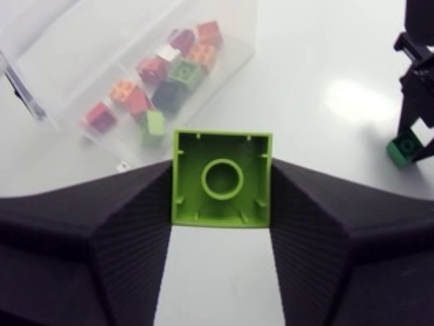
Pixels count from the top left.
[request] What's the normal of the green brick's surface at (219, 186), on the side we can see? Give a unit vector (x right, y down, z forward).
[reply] x=0.06, y=-0.09, z=-0.99
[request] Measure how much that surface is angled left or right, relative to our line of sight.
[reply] 4° right
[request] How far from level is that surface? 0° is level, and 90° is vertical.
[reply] 22°
